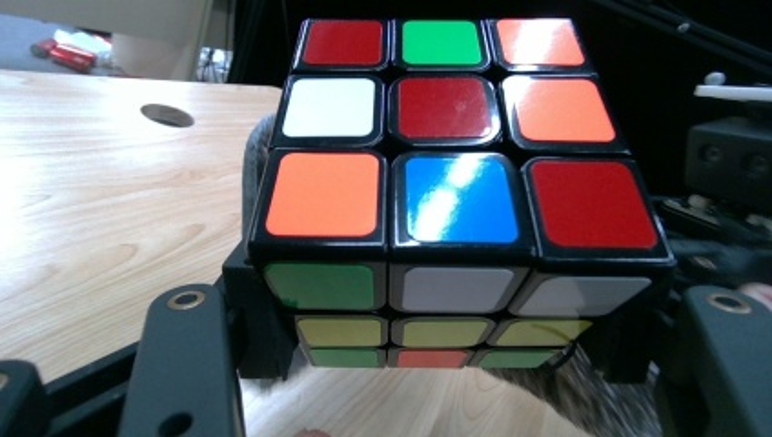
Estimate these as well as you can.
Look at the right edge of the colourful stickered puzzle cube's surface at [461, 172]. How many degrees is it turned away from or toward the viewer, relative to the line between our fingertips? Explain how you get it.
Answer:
Normal (right, down, forward): x=0.01, y=-0.47, z=-0.88
Line between the fingertips: x=1.00, y=0.01, z=0.00
Result: 0°
